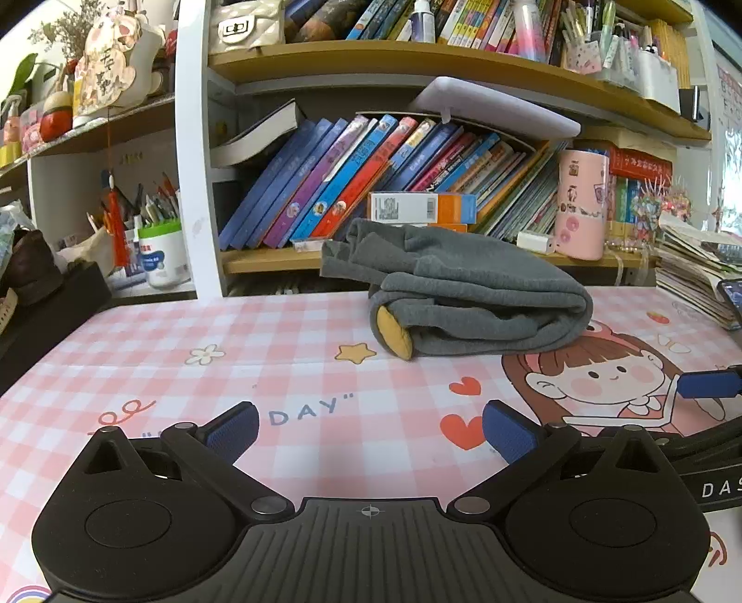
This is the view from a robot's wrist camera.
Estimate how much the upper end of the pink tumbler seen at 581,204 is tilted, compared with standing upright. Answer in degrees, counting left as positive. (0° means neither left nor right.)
1

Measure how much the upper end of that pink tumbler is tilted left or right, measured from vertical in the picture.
Right by 4 degrees.

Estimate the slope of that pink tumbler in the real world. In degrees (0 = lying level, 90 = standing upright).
89 degrees.

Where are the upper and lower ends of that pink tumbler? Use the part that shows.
584,151 and 576,258

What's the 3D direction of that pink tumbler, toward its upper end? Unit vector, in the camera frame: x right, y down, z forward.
(-0.02, -0.94, -0.35)

